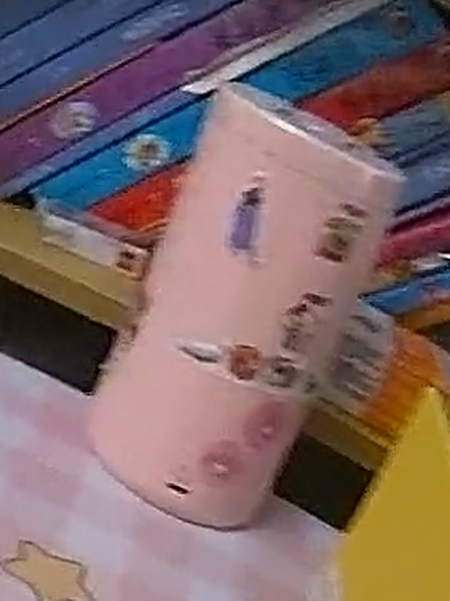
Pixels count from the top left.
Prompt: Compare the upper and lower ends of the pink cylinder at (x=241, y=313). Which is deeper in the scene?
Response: lower

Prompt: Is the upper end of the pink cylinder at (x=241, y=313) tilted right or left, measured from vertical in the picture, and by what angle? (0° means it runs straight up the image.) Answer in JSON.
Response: {"direction": "right", "degrees": 23}

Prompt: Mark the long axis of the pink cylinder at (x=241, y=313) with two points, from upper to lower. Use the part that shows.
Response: (x=319, y=120) and (x=152, y=504)

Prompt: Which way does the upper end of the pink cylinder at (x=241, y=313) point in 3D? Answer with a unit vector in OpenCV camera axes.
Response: [0.42, -0.87, -0.26]

